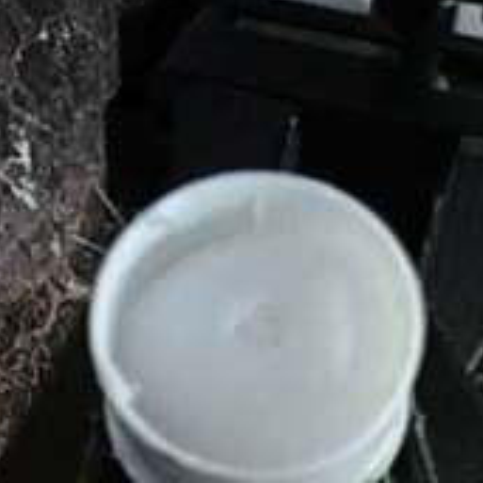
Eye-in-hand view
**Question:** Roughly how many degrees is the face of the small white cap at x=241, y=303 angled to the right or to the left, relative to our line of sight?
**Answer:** Left by 2°.

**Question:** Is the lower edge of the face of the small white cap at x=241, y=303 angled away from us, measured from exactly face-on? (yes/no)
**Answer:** Yes.

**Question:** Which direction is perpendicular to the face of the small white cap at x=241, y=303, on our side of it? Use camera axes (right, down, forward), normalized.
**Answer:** (-0.03, 0.15, -0.99)

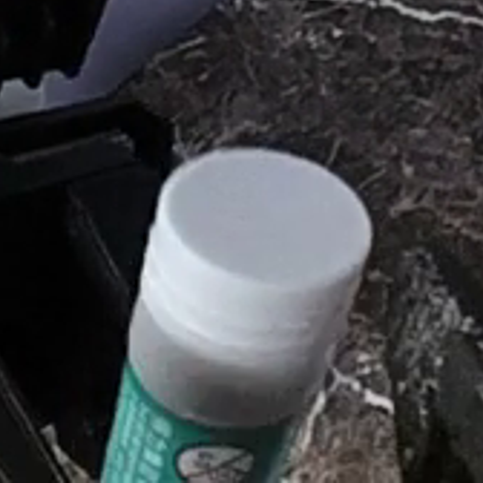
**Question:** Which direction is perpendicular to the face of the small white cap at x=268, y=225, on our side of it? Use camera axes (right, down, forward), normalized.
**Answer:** (0.17, -0.62, -0.77)

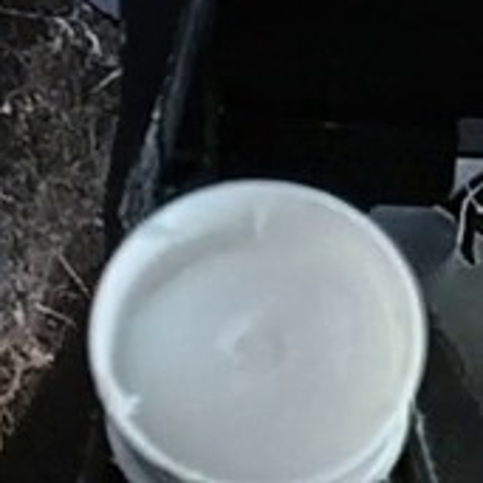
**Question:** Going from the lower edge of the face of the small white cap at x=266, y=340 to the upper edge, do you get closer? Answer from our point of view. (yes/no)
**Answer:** No.

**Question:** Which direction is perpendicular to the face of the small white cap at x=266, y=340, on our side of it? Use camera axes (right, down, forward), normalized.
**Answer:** (-0.07, -0.33, -0.94)

